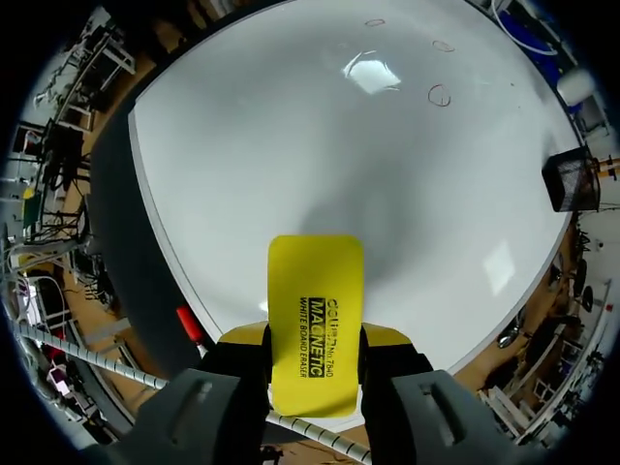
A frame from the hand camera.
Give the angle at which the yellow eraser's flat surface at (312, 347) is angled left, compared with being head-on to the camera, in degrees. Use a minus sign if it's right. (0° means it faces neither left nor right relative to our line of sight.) 0
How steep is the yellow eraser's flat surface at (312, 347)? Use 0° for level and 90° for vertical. 14 degrees
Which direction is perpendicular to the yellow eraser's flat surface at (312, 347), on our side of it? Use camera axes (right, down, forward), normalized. x=-0.01, y=-0.22, z=-0.98
